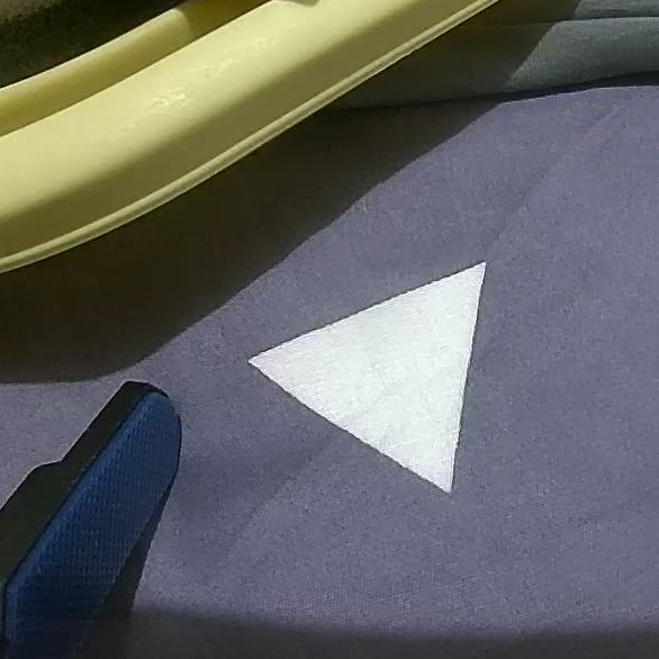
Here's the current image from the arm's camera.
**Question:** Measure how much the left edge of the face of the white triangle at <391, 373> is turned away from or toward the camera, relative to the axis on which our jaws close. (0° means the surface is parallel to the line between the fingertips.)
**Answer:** 4 degrees toward.

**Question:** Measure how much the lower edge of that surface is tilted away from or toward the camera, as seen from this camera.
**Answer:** 24 degrees toward.

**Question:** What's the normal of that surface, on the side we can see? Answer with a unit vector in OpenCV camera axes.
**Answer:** (-0.10, -0.46, -0.88)

